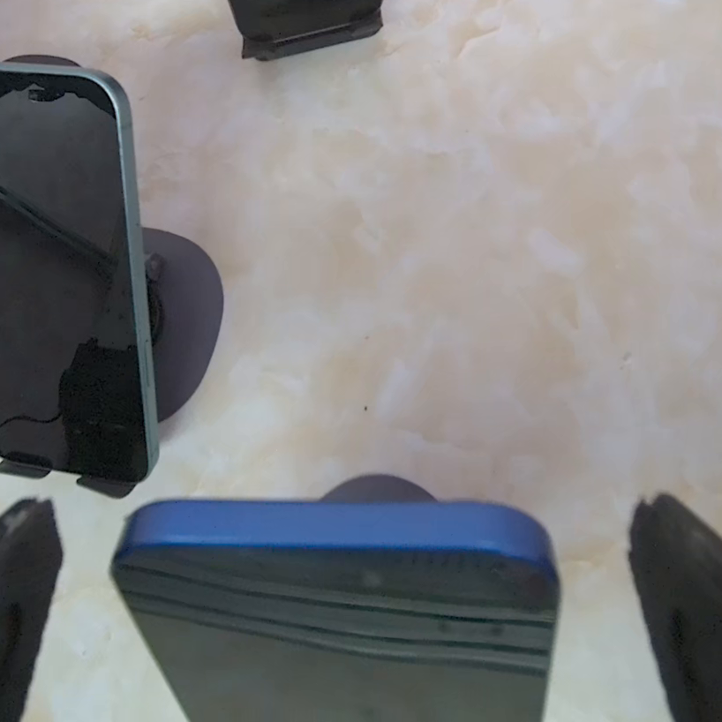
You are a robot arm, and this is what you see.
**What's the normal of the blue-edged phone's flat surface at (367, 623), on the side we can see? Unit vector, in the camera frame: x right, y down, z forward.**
x=-0.07, y=0.69, z=-0.72

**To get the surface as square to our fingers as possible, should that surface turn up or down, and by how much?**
Turn it up by 2°

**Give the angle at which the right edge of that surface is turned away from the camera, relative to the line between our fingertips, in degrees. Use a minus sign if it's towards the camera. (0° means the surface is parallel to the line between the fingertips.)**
-6

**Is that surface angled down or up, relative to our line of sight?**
Down

